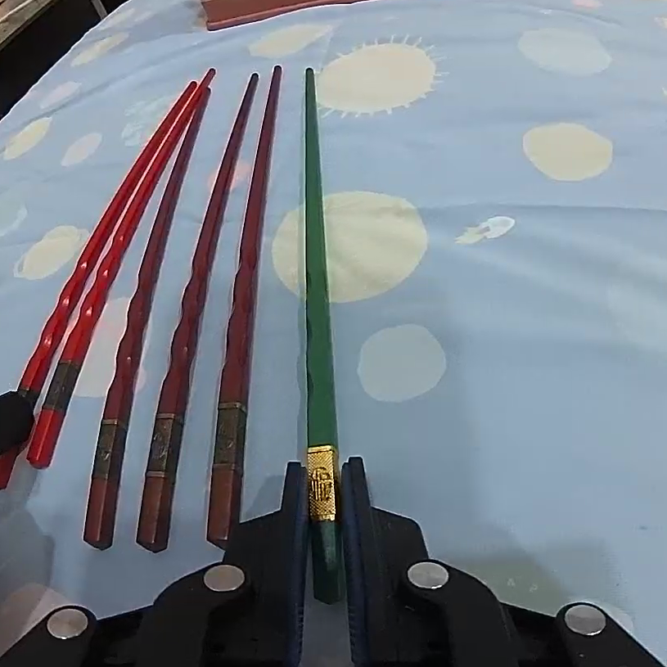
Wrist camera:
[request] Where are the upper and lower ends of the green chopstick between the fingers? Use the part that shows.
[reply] (310, 69) and (327, 602)
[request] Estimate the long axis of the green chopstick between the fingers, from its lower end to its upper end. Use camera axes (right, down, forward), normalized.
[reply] [-0.04, -0.82, 0.57]
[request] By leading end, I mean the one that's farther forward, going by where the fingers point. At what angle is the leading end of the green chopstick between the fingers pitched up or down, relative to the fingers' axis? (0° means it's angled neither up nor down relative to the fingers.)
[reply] 43 degrees up
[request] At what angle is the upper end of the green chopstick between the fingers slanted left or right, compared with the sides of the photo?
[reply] 2 degrees left
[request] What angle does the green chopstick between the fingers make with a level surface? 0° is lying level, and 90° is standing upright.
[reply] 2 degrees
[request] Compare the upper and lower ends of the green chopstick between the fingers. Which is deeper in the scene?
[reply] upper
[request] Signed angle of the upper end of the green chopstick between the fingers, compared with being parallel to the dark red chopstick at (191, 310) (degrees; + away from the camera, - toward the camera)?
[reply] 2
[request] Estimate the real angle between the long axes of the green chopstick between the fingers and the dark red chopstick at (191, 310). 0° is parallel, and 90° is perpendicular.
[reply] 5 degrees
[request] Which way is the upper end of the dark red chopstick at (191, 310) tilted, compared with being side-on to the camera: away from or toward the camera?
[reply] away
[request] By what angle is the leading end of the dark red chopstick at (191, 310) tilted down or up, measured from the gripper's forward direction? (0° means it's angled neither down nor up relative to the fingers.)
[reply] 45 degrees up
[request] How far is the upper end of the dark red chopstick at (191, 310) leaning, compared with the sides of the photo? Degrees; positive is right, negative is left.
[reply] 13
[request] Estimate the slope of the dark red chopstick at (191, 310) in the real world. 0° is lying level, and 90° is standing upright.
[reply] 1 degree
